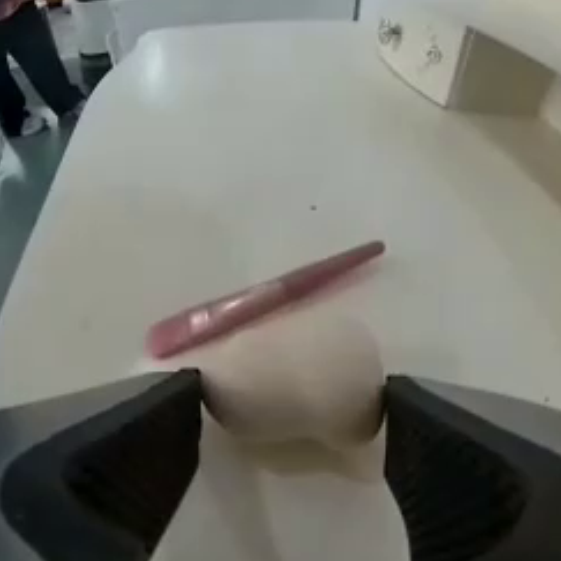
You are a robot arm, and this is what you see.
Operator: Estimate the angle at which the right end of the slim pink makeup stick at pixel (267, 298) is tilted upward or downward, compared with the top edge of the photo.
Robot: 24 deg upward
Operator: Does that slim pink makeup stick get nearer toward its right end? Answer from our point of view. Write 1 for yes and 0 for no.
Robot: 0
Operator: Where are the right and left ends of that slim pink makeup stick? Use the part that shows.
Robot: (383, 244) and (145, 349)
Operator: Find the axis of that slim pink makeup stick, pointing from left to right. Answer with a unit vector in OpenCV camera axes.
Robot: [0.90, -0.39, 0.20]
